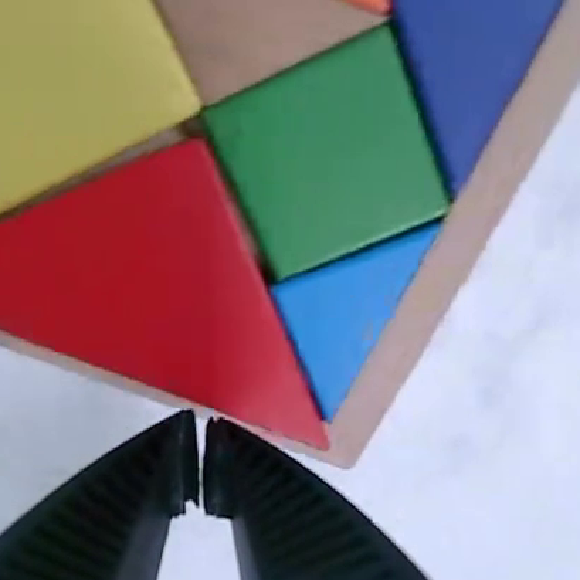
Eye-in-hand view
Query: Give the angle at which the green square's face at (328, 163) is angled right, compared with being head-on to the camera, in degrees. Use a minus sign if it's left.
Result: 7
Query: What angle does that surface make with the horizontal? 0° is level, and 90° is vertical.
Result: 1 deg
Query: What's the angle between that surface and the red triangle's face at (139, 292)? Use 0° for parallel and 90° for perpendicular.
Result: 2 deg
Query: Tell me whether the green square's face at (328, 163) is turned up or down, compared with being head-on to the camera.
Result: down
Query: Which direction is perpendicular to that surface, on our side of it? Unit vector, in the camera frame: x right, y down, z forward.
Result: [0.06, 0.32, -0.94]
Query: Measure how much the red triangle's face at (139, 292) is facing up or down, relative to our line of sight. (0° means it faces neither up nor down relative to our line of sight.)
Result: down by 20 deg
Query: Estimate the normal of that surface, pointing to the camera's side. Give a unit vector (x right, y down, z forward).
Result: [0.03, 0.34, -0.94]
